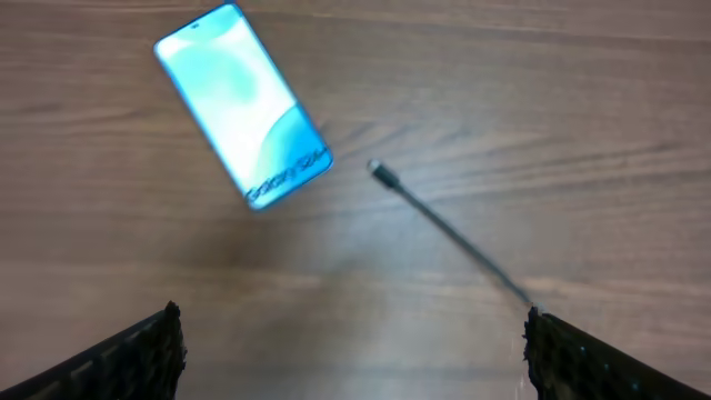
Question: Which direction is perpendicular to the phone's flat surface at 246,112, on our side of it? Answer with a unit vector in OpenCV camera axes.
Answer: (0.04, -0.05, -1.00)

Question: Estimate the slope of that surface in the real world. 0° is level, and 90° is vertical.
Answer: 2°

